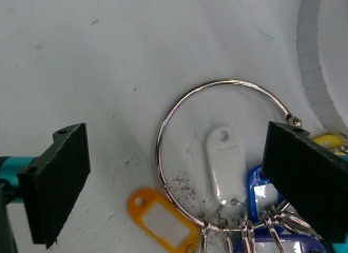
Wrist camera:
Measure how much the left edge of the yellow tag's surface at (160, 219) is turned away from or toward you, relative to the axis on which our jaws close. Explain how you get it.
Normal (right, down, forward): x=0.14, y=0.04, z=-0.99
Line between the fingertips: x=0.99, y=0.01, z=0.10
Result: 2° toward
